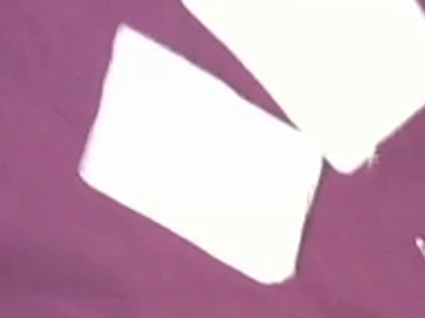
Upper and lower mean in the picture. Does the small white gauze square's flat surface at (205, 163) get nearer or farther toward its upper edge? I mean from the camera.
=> Nearer
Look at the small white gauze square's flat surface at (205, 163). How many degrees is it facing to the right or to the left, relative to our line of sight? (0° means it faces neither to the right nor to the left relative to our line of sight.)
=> Left by 30 degrees
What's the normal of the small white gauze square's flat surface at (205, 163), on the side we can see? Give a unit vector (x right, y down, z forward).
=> x=-0.47, y=0.27, z=-0.84
